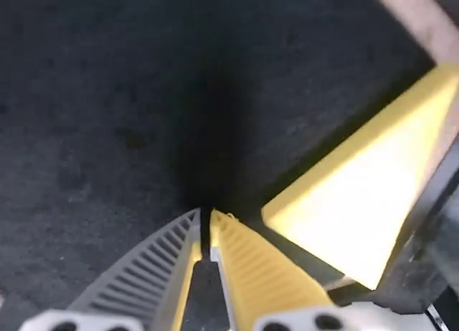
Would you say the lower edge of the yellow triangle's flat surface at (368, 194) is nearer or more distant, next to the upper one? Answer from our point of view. more distant
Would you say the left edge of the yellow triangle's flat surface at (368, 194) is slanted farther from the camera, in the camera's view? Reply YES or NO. NO
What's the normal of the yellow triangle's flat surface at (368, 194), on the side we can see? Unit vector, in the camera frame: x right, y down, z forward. x=0.12, y=0.58, z=-0.80
